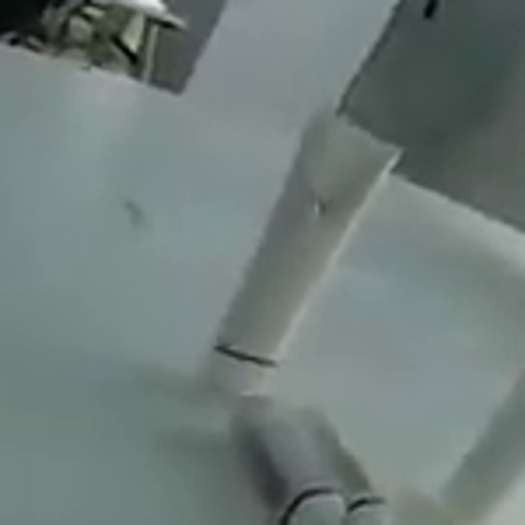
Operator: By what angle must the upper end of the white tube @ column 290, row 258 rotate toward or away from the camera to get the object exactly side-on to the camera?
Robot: Turn it 18° away from the camera.
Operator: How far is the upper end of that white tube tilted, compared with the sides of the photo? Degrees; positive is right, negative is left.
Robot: 28
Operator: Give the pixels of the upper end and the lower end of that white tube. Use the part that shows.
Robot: column 361, row 129 and column 222, row 388
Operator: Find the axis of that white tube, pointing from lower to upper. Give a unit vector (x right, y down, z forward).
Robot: (0.44, -0.84, -0.31)
